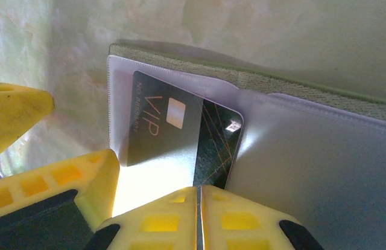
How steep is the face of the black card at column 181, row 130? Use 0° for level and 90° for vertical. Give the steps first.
Normal (right, down, forward): x=-0.60, y=0.29, z=-0.75
Up: x=-0.58, y=0.27, z=-0.77
Result: 2°

